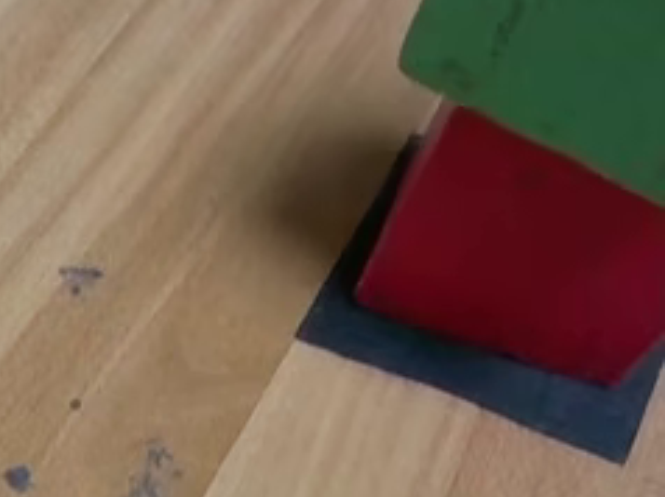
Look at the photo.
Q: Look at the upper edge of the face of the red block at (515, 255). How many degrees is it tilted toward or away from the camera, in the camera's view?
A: Toward by 38°
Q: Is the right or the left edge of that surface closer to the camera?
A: Right
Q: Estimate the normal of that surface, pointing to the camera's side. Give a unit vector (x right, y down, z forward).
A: [-0.21, 0.60, -0.77]
